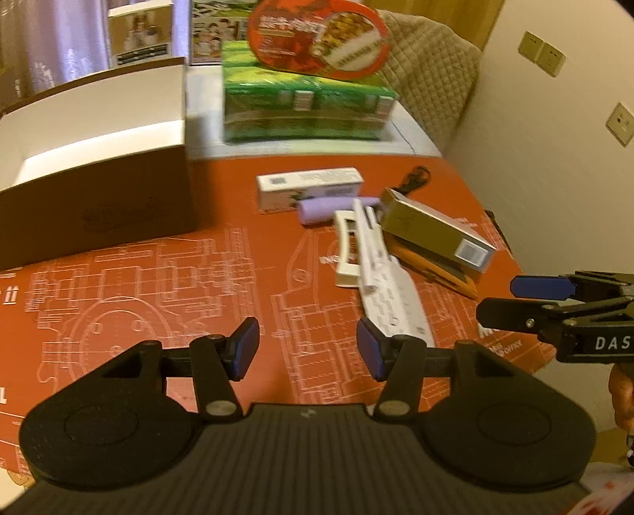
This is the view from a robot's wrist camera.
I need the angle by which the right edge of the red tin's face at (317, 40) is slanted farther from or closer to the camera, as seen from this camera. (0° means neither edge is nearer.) Farther by 4 degrees
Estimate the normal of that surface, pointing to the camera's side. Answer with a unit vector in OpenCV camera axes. x=0.05, y=0.66, z=-0.75
